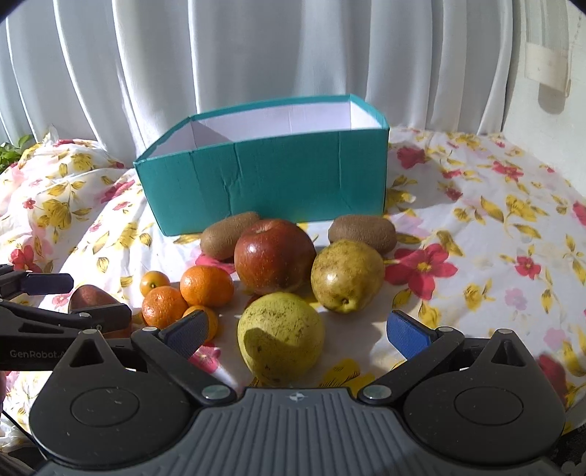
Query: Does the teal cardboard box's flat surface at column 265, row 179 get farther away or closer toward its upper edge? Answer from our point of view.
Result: Closer.
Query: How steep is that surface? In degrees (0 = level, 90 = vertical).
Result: 90 deg.
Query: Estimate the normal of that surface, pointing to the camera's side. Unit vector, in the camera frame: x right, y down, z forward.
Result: [0.00, 0.64, -0.77]
